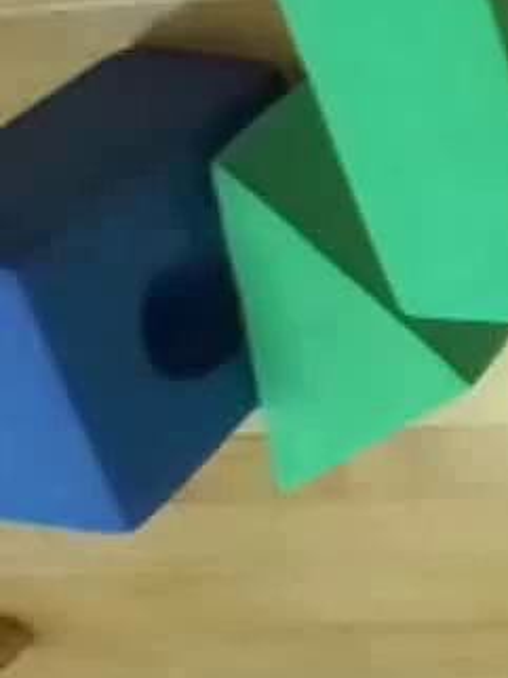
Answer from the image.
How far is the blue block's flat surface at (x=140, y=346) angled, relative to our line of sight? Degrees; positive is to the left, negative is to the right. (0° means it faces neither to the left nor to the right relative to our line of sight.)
-49

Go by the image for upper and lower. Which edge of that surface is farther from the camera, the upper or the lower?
the lower edge

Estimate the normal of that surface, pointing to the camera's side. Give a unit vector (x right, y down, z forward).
[0.77, 0.20, -0.60]

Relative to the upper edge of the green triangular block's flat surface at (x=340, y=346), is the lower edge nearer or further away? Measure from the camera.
further away

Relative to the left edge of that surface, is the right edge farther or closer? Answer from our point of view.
closer

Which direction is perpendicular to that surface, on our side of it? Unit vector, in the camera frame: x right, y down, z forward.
[-0.52, 0.62, -0.59]

